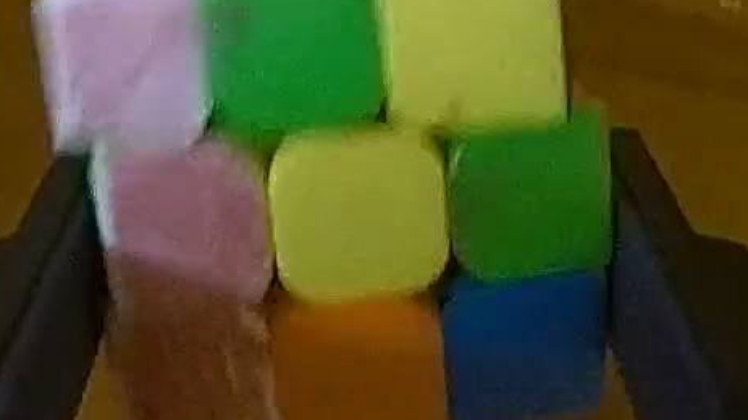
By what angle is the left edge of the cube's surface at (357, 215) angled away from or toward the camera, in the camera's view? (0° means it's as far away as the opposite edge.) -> 0 degrees.
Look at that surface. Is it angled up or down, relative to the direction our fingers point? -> Up.
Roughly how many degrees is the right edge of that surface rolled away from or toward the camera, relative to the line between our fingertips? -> 0 degrees.
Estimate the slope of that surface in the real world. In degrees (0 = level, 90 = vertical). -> 10 degrees.
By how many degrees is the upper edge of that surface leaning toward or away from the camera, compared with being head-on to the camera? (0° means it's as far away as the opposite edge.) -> Toward the camera by 4 degrees.
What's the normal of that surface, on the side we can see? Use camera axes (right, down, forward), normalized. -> [0.02, 0.07, -1.00]
